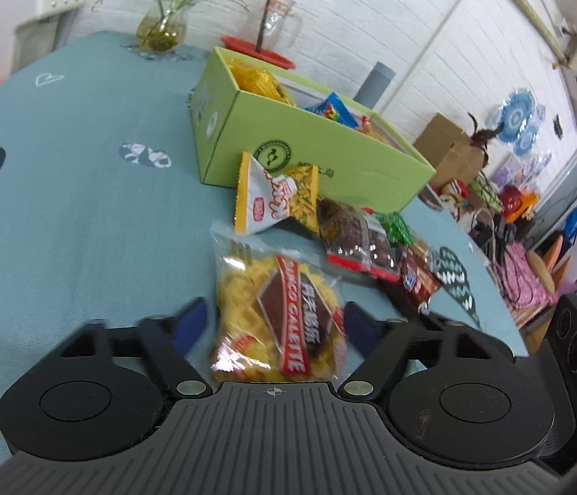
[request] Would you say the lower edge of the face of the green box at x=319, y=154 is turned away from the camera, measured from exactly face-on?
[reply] yep
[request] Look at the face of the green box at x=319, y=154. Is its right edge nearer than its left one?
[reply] nope
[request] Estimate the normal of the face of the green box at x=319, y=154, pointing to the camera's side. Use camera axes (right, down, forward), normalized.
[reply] x=0.32, y=0.78, z=-0.54
